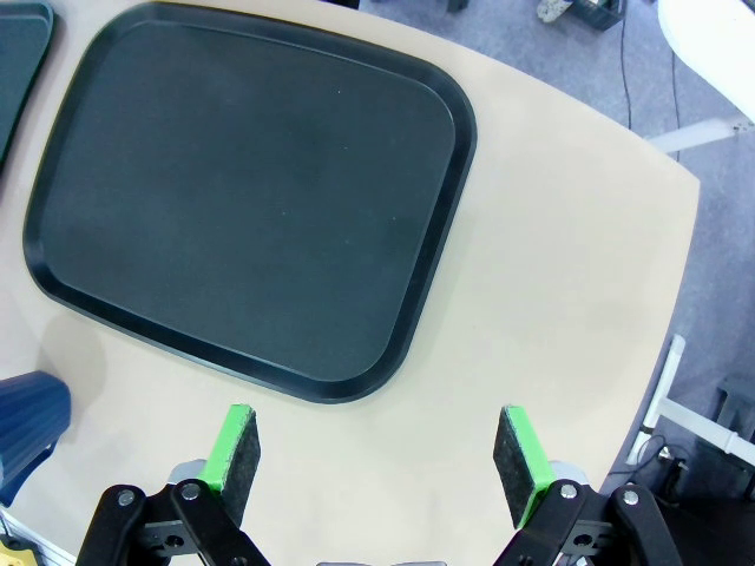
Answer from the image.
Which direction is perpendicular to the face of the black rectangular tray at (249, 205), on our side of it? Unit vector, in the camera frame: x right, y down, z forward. [0.07, 0.06, -1.00]
